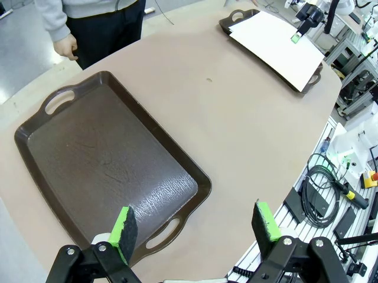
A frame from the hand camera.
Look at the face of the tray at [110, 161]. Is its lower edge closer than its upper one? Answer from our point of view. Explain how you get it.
Normal (right, down, forward): [0.21, -0.38, -0.90]
Result: yes
